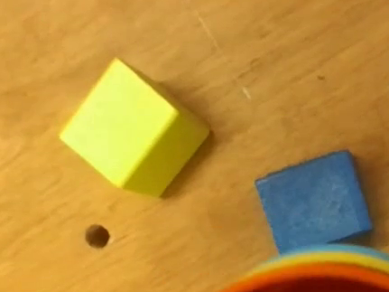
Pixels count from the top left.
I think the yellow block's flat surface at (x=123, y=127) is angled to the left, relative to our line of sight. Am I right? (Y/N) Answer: Y
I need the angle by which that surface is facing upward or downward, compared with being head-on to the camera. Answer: 6 degrees up
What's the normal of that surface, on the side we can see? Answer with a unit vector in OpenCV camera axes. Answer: x=-0.32, y=-0.08, z=-0.94
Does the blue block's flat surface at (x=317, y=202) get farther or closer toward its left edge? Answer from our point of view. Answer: farther
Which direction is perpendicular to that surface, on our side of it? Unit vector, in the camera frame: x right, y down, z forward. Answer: x=-0.34, y=-0.08, z=-0.94
